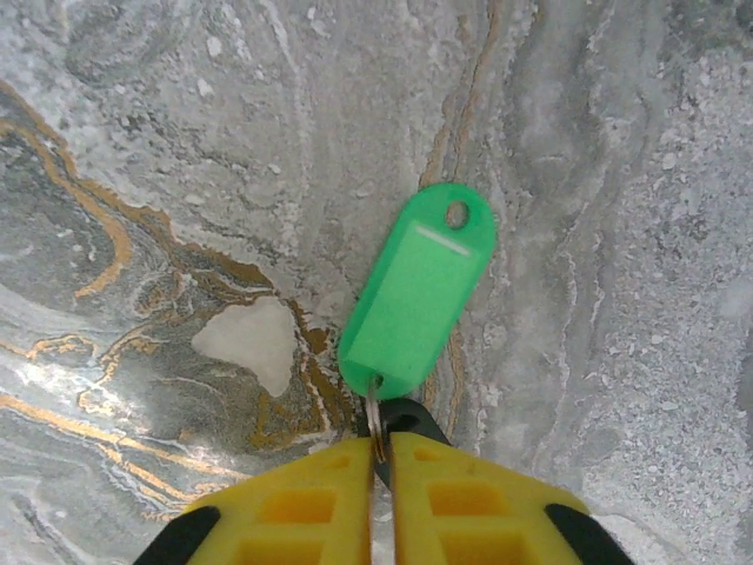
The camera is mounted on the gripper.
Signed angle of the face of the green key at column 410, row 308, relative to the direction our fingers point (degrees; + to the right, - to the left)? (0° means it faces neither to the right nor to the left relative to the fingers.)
13

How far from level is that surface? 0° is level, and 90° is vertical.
4 degrees

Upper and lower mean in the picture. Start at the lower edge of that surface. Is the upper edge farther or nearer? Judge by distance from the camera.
Nearer

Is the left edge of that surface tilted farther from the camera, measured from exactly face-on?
No

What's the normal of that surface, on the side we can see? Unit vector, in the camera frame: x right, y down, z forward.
x=0.22, y=0.21, z=-0.95

